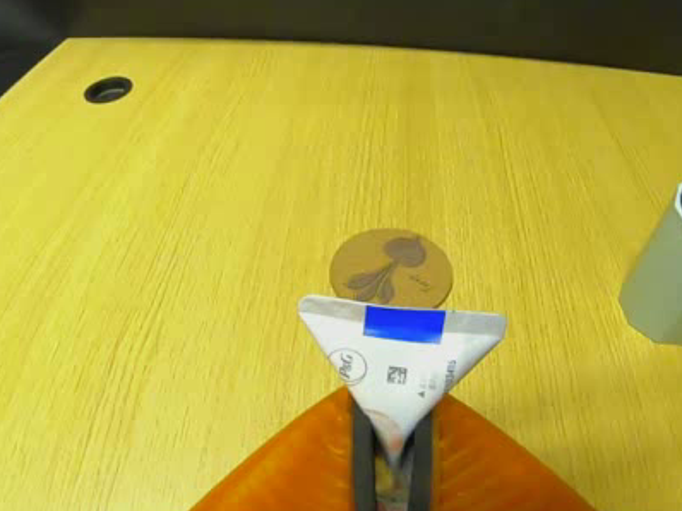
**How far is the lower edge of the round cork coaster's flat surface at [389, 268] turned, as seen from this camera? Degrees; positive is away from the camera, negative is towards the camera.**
-37

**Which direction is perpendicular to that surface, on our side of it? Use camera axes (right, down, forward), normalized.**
x=0.00, y=-0.62, z=-0.79

